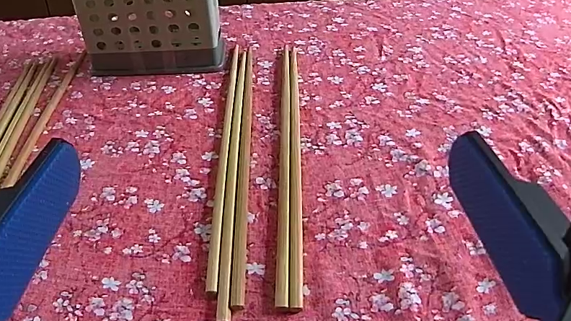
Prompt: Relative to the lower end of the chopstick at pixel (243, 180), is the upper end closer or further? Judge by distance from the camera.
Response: Further.

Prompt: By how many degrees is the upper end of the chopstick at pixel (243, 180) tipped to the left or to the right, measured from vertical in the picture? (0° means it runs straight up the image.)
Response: To the right by 3°.

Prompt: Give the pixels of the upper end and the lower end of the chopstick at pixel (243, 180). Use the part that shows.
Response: (250, 49) and (237, 309)

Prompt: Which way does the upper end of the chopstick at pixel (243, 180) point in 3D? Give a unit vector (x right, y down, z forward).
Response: x=-0.04, y=-0.70, z=0.71

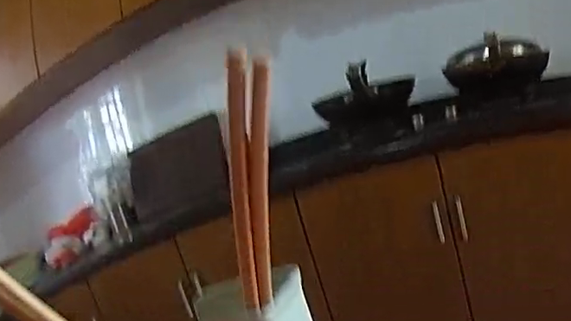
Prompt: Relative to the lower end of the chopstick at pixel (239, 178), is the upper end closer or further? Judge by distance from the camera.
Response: Closer.

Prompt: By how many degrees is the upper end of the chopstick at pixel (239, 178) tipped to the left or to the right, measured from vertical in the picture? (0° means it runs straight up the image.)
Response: To the left by 3°.

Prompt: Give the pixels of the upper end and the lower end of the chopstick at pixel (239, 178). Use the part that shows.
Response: (239, 48) and (251, 309)

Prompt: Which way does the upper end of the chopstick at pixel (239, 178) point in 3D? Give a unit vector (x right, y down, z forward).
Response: x=-0.03, y=-0.90, z=-0.44

